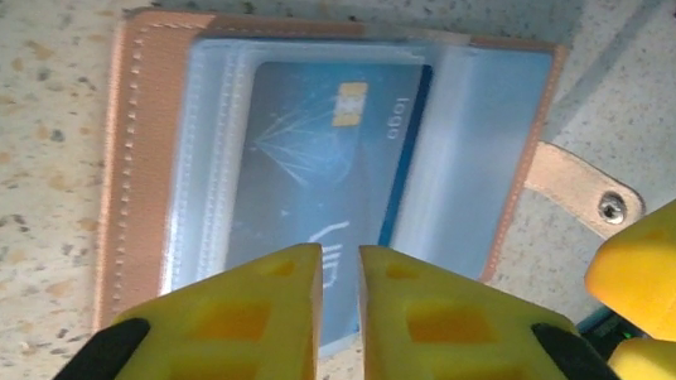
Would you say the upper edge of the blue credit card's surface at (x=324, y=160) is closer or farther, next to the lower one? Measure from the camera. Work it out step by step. Normal (right, down, forward): (0.59, 0.46, -0.66)
Result: closer
